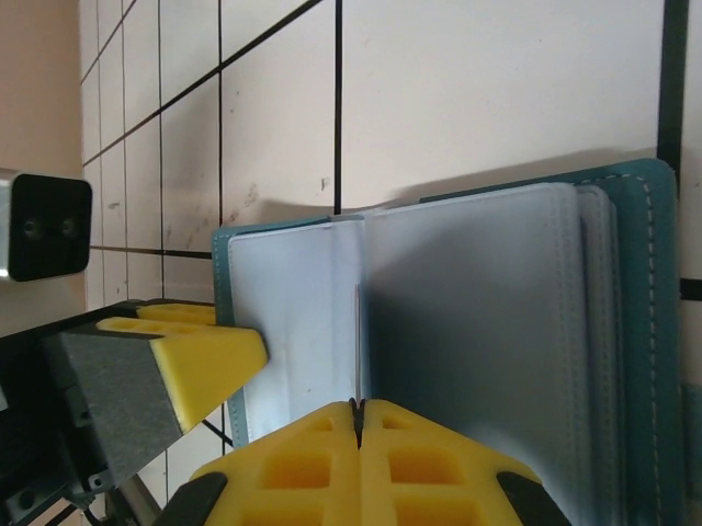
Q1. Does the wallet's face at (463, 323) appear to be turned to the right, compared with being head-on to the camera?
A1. no

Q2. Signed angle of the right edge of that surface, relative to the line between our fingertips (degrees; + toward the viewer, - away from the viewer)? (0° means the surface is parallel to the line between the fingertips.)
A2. 47

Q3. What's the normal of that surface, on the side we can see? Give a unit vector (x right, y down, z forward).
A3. (-0.74, 0.06, -0.67)

